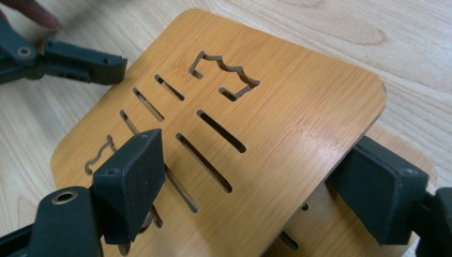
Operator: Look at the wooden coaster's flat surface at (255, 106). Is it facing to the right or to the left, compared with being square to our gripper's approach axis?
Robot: Left.
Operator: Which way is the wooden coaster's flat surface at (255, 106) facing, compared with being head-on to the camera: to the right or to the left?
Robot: Left.
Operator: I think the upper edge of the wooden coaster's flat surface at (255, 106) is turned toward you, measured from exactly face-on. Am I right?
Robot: No.
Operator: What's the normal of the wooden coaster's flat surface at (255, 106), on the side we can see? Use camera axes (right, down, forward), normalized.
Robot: x=-0.39, y=-0.34, z=-0.85
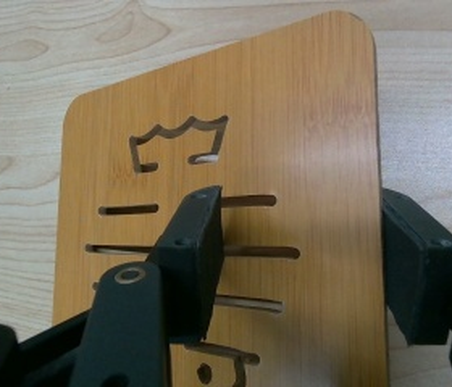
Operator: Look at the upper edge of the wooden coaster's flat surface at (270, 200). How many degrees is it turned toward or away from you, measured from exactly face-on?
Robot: Away by 6°.
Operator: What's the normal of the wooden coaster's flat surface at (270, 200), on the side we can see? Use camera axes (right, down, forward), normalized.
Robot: x=-0.53, y=-0.11, z=-0.84
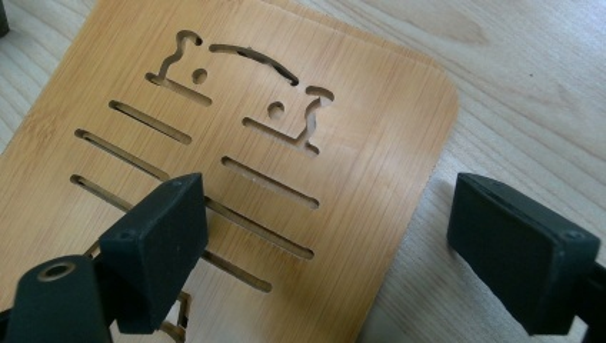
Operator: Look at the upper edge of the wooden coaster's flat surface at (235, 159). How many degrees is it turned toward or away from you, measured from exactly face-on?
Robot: Away by 12°.
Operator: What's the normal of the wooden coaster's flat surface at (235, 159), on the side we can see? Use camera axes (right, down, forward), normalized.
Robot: x=-0.10, y=-0.16, z=-0.98
